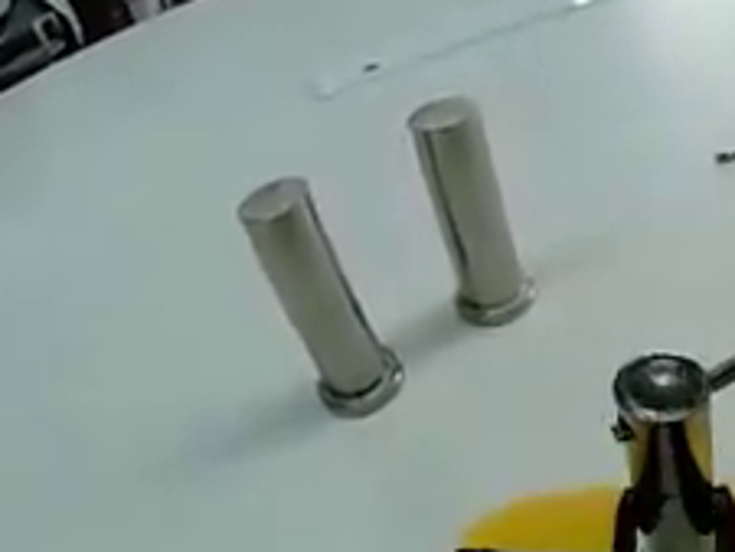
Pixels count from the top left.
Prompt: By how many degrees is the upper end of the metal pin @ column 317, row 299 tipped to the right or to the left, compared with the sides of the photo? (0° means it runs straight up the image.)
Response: 26° left.

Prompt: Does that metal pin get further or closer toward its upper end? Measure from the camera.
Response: Closer.

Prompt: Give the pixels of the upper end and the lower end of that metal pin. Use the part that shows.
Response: column 266, row 185 and column 376, row 410

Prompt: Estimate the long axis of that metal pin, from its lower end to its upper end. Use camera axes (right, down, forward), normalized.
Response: [-0.33, -0.77, -0.54]

